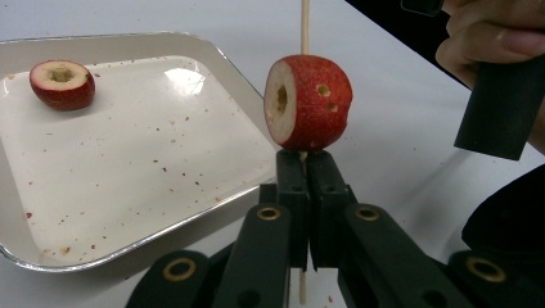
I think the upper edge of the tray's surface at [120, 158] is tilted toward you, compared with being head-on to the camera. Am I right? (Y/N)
N
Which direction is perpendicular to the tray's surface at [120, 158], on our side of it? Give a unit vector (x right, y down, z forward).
x=0.30, y=-0.62, z=-0.72
